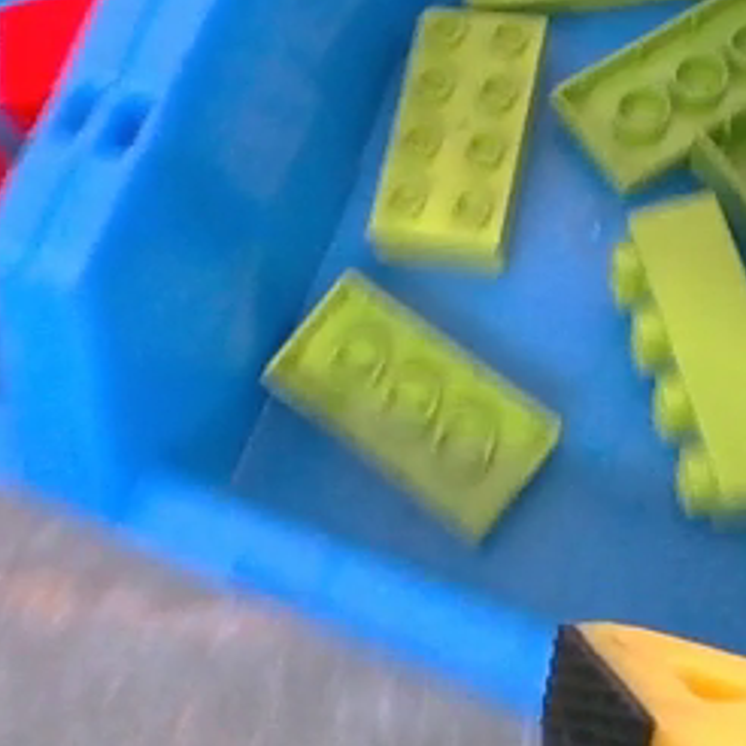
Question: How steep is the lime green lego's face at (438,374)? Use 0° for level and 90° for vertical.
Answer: 3°.

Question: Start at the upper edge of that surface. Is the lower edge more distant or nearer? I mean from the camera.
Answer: Nearer.

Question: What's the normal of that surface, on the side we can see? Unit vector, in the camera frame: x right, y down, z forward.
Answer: x=-0.12, y=-0.27, z=-0.96

